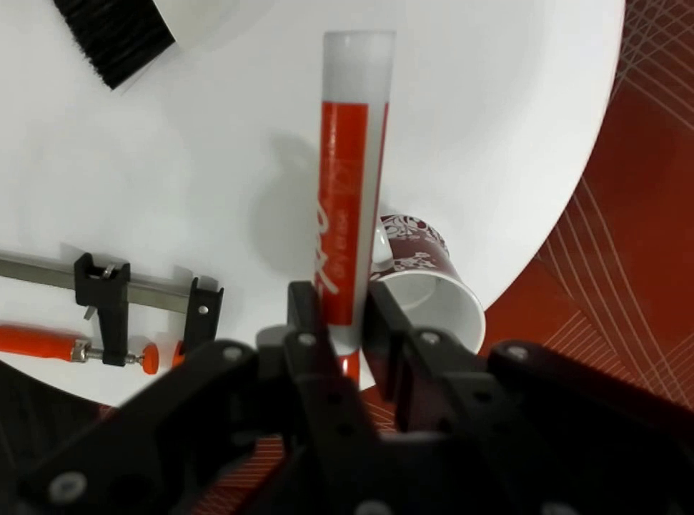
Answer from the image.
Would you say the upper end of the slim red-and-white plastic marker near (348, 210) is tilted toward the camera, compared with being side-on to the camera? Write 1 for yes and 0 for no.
1
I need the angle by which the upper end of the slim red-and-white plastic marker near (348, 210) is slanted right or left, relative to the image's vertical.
3 deg right
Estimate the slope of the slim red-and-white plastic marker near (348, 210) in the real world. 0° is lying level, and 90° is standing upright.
1 deg
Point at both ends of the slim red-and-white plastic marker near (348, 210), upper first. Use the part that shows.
(359, 31) and (339, 377)
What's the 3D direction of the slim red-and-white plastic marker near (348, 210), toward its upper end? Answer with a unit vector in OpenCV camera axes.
[0.05, -0.88, -0.48]
